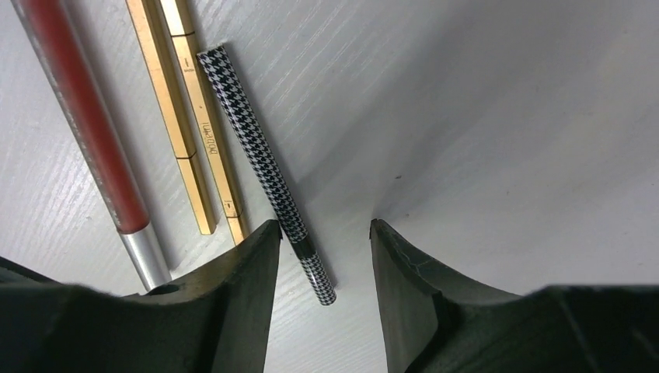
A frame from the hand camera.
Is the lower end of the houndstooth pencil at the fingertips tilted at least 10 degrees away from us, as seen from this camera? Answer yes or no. yes
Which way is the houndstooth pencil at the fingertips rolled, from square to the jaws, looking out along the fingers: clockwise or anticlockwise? anticlockwise
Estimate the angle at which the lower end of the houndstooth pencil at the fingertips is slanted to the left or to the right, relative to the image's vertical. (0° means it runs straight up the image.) right by 25 degrees
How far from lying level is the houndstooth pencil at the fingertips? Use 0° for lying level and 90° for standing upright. 0 degrees
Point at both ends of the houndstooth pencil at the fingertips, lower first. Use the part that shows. (330, 304) and (209, 49)
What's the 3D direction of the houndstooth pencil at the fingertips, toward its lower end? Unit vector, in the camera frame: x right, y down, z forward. x=0.30, y=0.80, z=0.52
